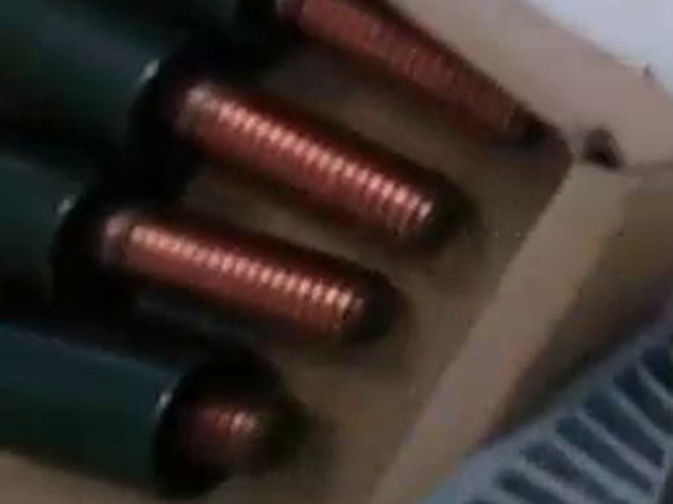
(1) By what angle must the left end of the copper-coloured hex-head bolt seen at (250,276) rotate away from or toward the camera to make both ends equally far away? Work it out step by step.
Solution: Ends: left (96,229); right (391,319)
Axis, right to left (right, down, forward): x=-0.92, y=-0.33, z=0.21
Result: Turn it toward the camera by 15 deg.
